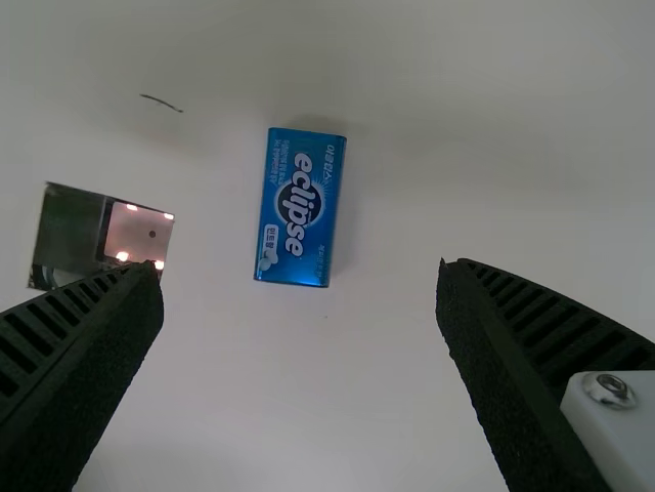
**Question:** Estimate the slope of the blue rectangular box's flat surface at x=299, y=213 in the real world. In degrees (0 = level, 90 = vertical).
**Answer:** 5 degrees

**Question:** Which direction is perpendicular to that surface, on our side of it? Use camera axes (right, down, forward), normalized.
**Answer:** [0.04, 0.04, -1.00]

